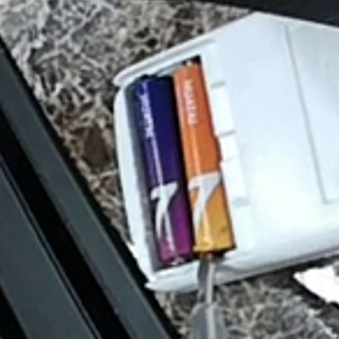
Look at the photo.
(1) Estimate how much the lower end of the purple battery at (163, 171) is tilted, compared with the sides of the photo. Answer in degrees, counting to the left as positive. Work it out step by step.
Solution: Ends: lower (179, 264); upper (148, 78)
Result: -9
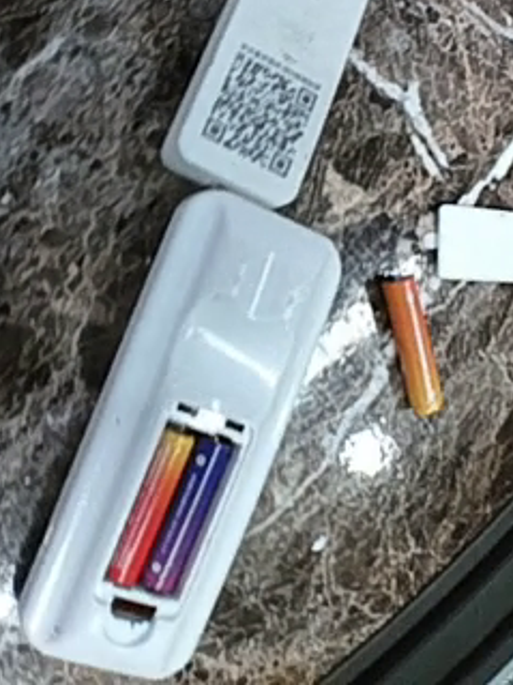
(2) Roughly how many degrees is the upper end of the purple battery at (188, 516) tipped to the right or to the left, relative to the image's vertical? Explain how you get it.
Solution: Ends: upper (217, 439); lower (158, 593)
Result: right by 21 degrees
